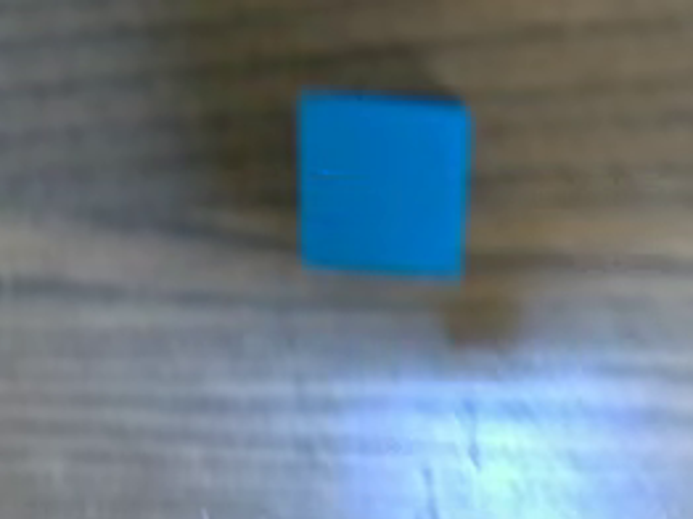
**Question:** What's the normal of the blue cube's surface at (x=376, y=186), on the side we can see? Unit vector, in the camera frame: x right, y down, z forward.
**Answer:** (-0.15, 0.17, -0.97)

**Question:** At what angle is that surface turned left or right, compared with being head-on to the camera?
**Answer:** left by 7 degrees

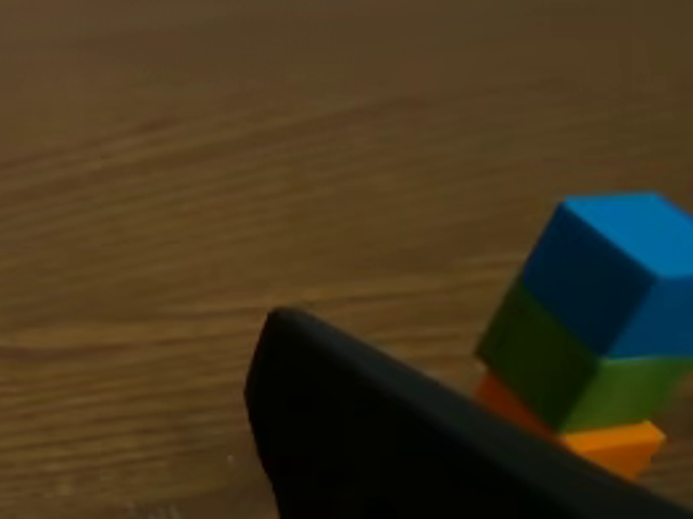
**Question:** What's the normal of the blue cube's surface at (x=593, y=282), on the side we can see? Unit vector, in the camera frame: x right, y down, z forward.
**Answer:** (-0.81, 0.11, -0.58)

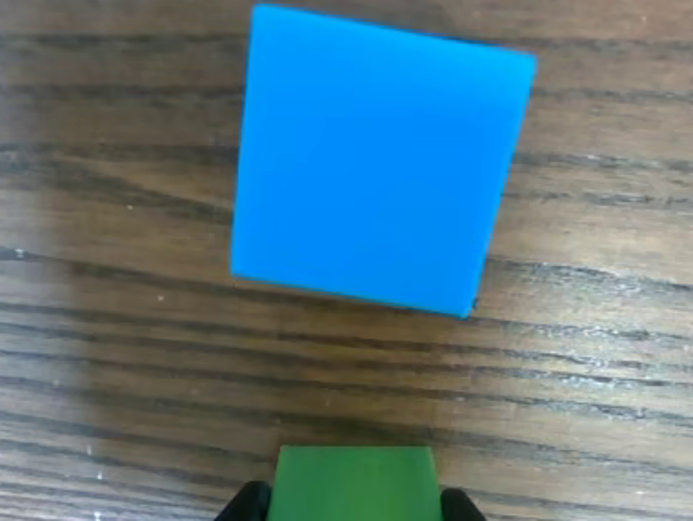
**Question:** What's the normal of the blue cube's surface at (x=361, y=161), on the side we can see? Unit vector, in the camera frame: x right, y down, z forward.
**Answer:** (-0.10, 0.25, -0.96)

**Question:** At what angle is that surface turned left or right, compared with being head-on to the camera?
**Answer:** left by 5 degrees

